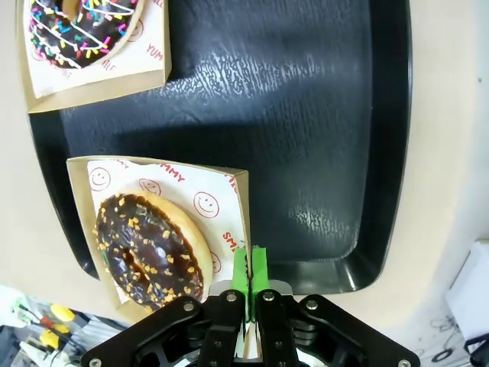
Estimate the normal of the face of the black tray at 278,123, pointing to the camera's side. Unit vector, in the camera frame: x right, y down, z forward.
(-0.10, 0.42, -0.90)

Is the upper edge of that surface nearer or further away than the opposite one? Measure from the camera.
nearer

